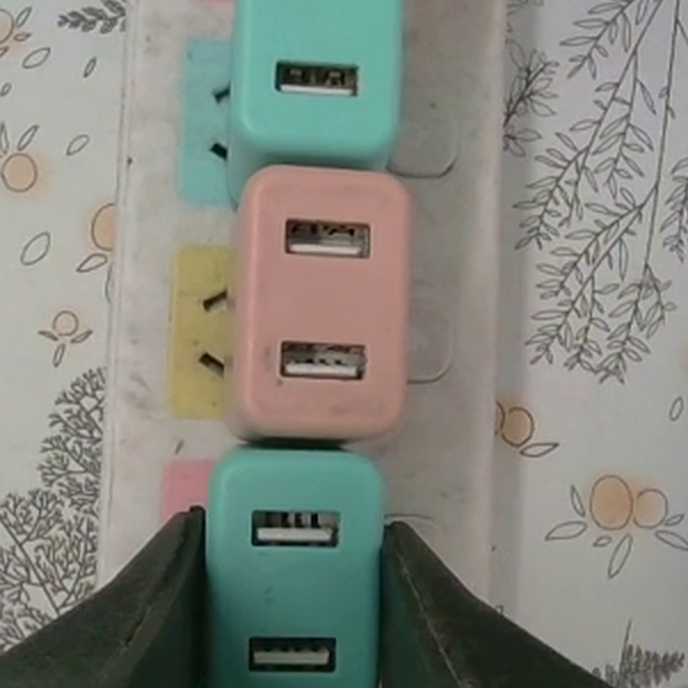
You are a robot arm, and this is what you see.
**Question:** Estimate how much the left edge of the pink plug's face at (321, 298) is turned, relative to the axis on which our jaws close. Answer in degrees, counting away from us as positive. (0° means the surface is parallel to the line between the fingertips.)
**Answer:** -6

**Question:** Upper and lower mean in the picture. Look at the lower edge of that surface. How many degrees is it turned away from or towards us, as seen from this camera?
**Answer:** 9 deg towards

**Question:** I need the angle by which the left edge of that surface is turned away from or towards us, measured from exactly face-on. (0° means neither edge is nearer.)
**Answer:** 7 deg towards

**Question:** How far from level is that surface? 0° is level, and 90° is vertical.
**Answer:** 2 deg

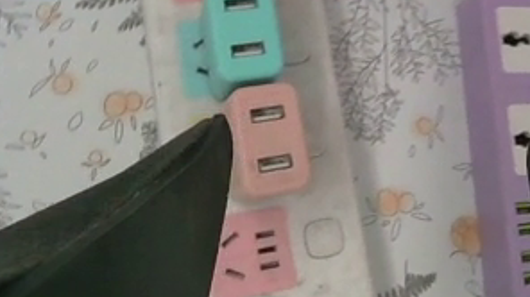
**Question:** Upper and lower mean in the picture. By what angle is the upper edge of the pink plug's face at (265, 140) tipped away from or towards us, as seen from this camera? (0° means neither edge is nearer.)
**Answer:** 6 deg away

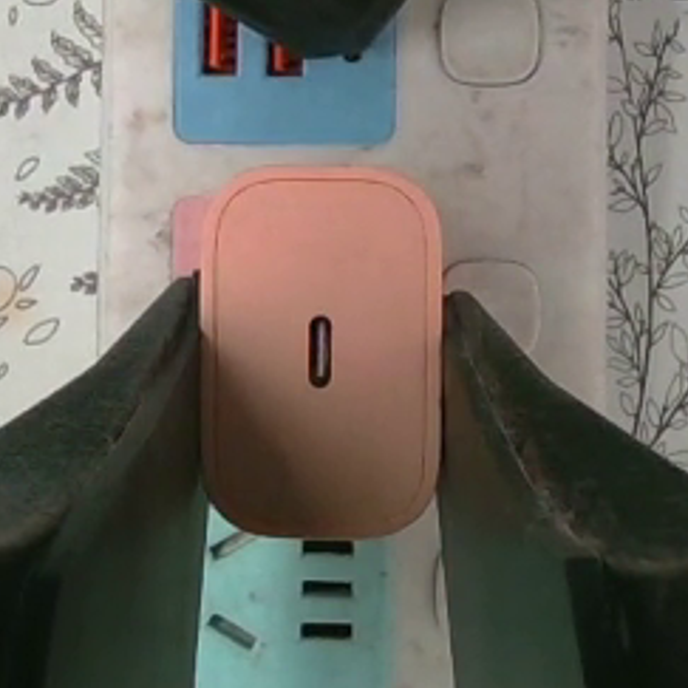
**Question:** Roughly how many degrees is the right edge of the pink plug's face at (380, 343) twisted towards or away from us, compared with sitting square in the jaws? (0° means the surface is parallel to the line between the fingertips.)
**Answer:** 2 deg towards

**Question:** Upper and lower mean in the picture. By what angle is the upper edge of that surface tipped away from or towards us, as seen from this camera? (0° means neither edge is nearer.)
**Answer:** 6 deg towards

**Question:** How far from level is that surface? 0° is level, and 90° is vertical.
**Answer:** 1 deg

